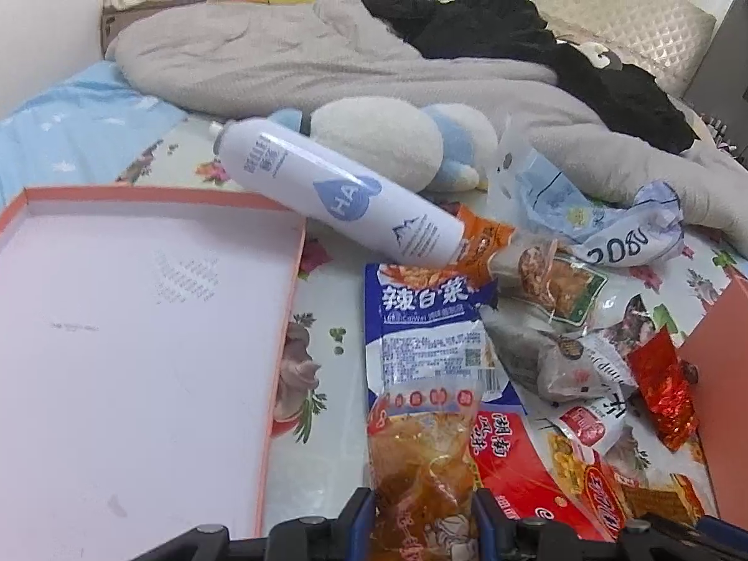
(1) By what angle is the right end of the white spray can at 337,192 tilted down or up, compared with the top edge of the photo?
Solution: down by 26°
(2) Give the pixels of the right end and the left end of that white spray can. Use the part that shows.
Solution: 457,256 and 215,136
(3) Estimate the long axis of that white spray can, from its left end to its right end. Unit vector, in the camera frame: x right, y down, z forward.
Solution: [0.88, 0.46, 0.10]
